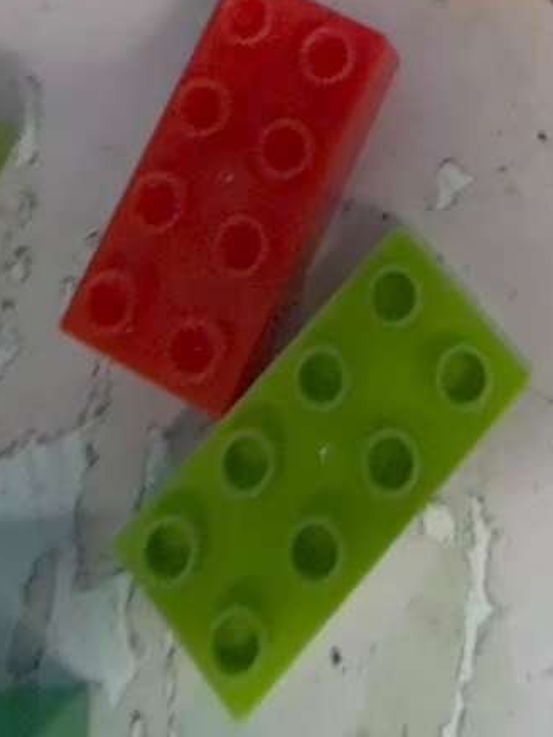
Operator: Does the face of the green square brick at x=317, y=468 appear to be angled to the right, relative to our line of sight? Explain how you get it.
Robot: Normal (right, down, forward): [-0.23, 0.10, -0.97]
Result: no
